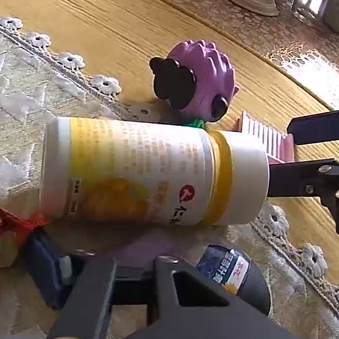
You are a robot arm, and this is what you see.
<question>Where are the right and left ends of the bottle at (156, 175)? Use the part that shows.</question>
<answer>(268, 185) and (41, 164)</answer>
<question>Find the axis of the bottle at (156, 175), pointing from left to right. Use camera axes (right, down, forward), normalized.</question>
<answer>(0.93, 0.09, 0.35)</answer>
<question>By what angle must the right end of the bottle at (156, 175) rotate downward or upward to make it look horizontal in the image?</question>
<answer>turn it up by 5°</answer>
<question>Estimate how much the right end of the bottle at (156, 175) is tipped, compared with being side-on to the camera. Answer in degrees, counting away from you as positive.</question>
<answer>20</answer>
